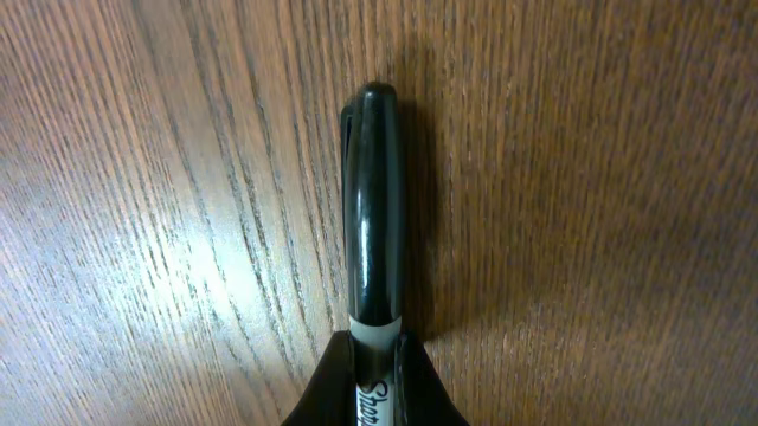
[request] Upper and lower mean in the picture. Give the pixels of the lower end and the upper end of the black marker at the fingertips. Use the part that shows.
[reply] (376, 424) and (373, 83)
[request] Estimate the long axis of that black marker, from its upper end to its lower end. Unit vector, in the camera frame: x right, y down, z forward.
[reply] x=0.00, y=0.96, z=0.27
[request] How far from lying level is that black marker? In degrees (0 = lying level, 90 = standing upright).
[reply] 8°
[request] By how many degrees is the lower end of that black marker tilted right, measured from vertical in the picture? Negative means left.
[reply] 0
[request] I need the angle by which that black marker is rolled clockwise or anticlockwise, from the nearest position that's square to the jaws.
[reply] Anticlockwise by 1°
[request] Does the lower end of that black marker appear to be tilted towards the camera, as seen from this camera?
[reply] No
